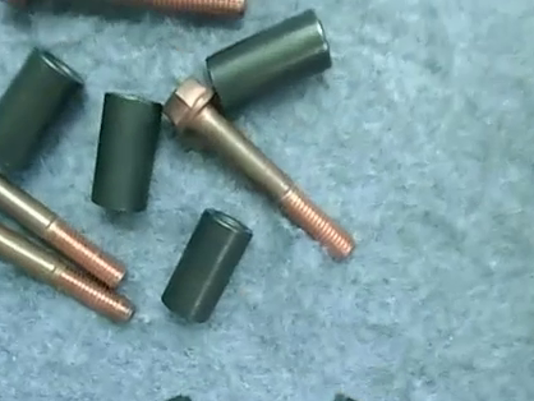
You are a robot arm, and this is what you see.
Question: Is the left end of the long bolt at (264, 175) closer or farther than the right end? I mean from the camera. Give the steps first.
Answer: Ends: left (175, 91); right (350, 253)
Axis, right to left (right, down, forward): x=-0.73, y=-0.66, z=-0.17
Result: Closer

